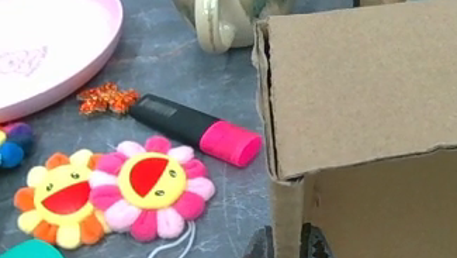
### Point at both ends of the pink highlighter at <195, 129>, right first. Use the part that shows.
<256, 156> and <132, 102>

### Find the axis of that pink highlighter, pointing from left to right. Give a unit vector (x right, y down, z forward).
(0.73, 0.31, -0.61)

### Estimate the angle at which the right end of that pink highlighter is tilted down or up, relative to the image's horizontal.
24° down

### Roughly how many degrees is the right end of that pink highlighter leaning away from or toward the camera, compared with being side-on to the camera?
41° toward the camera

